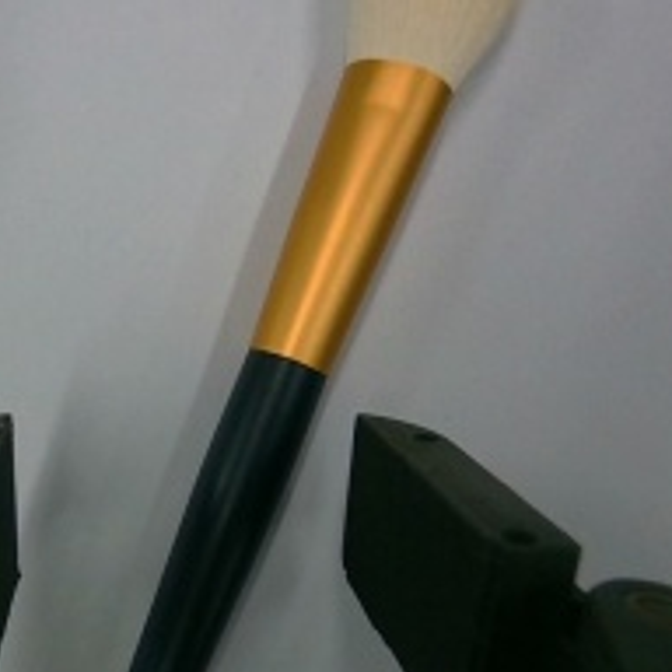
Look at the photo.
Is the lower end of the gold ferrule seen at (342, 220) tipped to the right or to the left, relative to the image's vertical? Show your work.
Ends: lower (285, 359); upper (406, 64)
Result: to the left
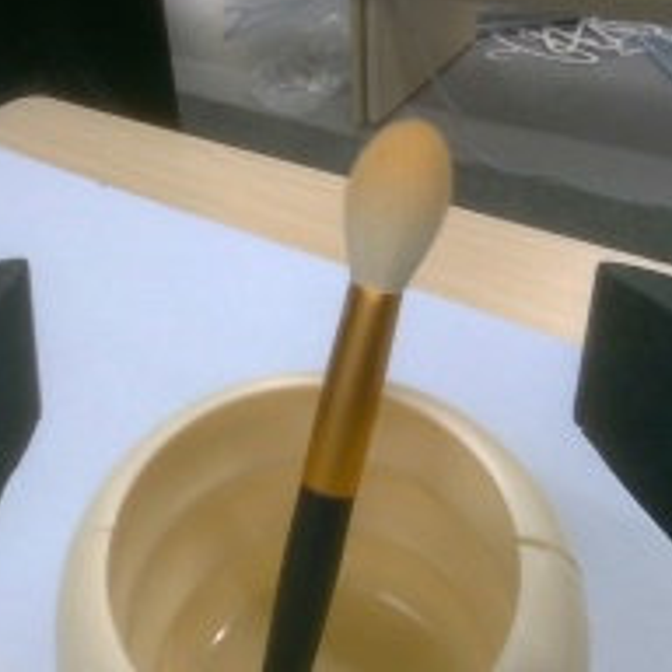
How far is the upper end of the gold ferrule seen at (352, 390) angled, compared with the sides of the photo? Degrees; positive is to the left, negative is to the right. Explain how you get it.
Ends: upper (378, 290); lower (325, 494)
Result: -15
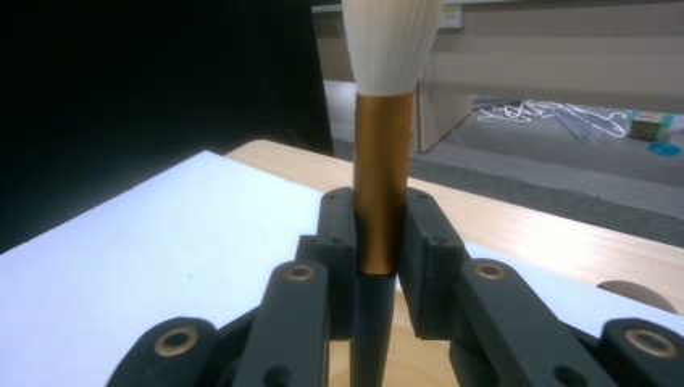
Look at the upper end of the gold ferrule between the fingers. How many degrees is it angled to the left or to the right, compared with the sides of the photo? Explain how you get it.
Ends: upper (385, 93); lower (374, 273)
Result: 3 degrees to the right
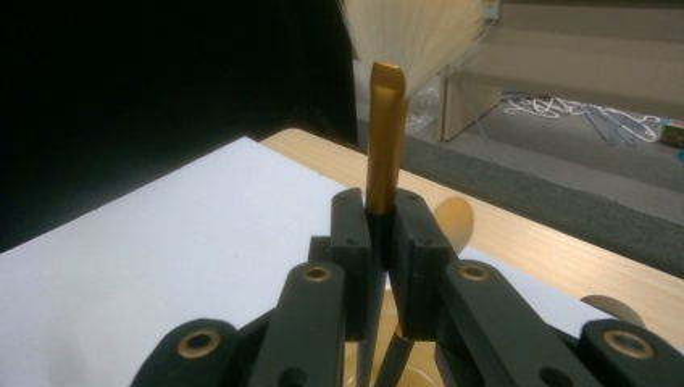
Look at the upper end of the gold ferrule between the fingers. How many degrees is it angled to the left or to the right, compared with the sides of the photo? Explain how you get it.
Ends: upper (392, 64); lower (381, 214)
Result: 4 degrees to the right
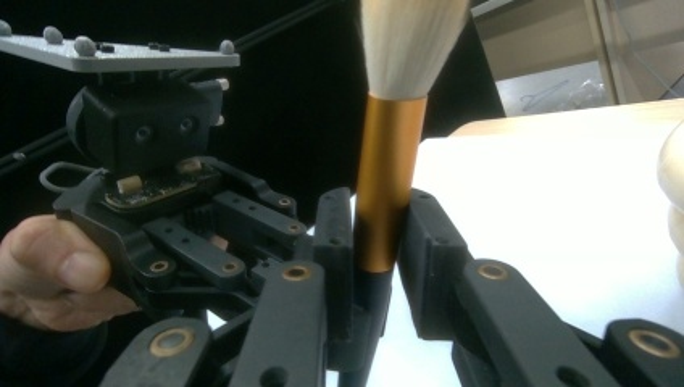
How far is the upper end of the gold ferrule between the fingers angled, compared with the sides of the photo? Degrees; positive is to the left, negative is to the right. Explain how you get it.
Ends: upper (400, 95); lower (370, 272)
Result: -9
